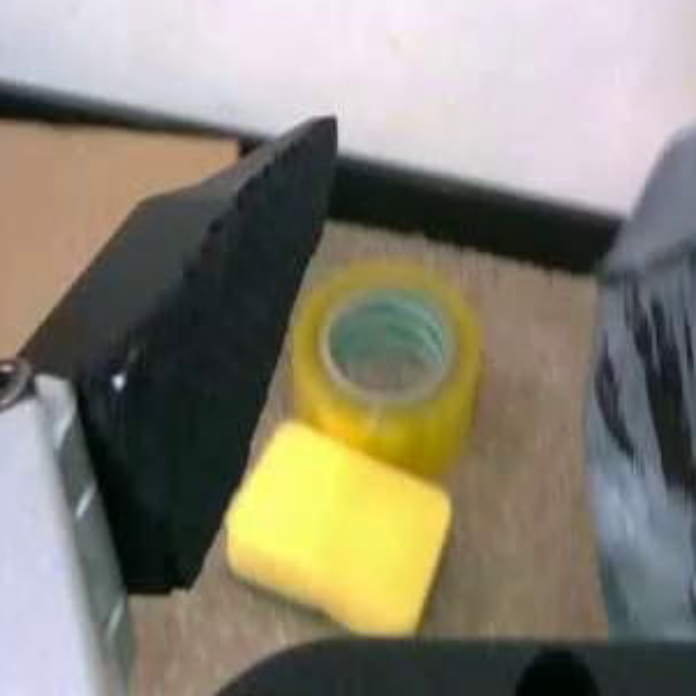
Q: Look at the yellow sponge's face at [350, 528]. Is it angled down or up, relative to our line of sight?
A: up
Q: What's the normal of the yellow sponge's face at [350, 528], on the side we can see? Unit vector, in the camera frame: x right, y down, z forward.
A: (0.04, -0.66, -0.75)
